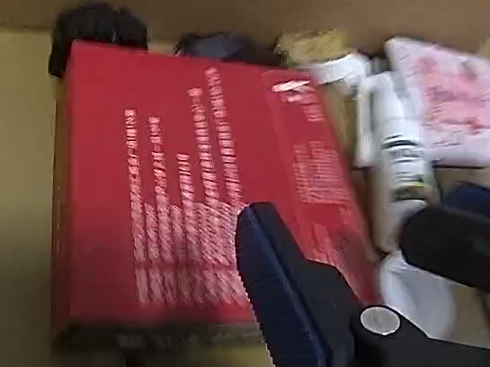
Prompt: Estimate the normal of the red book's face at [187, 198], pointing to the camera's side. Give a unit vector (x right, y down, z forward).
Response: (0.42, -0.48, -0.77)

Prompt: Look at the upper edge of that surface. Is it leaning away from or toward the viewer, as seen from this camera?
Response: Away.

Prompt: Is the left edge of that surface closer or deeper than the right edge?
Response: Closer.

